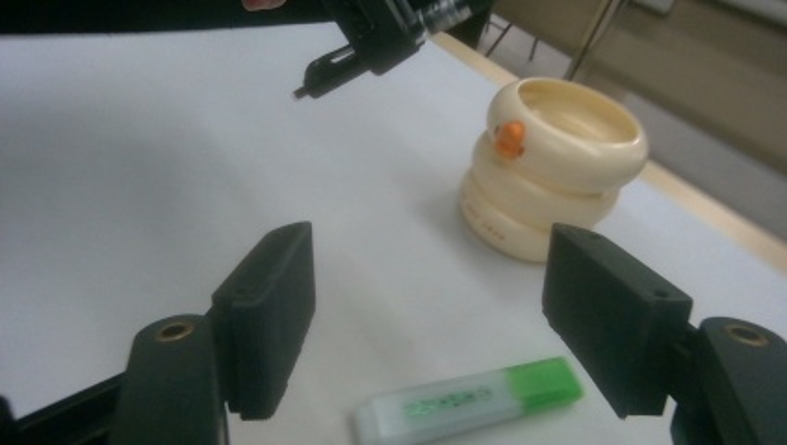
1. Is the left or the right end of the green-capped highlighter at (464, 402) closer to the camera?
the left end
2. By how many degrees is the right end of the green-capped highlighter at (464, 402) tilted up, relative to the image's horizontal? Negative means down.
11
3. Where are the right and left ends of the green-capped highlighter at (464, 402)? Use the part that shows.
(578, 380) and (355, 423)
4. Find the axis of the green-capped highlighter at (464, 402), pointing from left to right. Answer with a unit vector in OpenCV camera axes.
(0.95, -0.03, 0.31)
